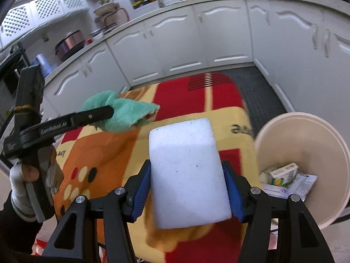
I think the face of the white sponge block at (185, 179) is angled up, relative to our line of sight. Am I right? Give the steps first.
Normal (right, down, forward): [-0.23, -0.52, -0.83]
Result: yes
